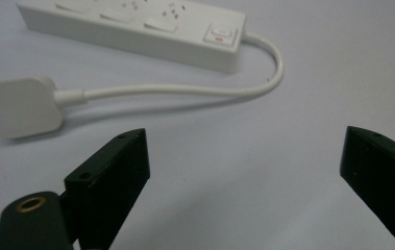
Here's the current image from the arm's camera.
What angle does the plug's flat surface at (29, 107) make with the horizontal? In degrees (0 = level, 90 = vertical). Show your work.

Normal (right, down, forward): x=0.32, y=0.43, z=-0.85
Up: x=0.04, y=-0.64, z=-0.76
Result: 67 degrees

